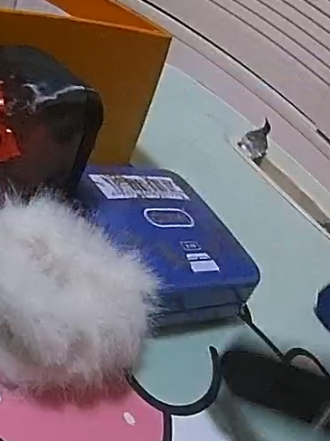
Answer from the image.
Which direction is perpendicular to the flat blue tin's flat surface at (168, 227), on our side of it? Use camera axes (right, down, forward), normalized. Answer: (0.44, -0.76, -0.47)
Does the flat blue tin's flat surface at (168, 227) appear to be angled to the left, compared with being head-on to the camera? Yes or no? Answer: No.
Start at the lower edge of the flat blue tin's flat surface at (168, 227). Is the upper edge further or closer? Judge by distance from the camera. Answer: Further.
